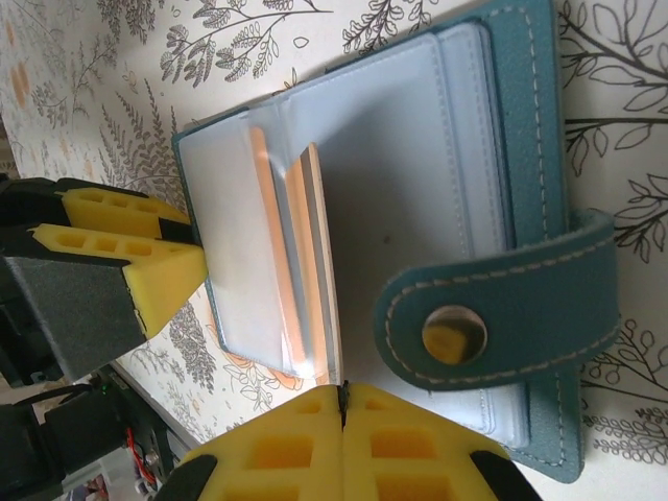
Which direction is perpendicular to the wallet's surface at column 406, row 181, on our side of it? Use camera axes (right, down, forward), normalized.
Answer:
[-0.67, 0.27, -0.69]
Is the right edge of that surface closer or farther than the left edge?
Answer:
Closer.
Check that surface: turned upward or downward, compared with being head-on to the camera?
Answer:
Down.
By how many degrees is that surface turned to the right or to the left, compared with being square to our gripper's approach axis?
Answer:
Left by 42°.
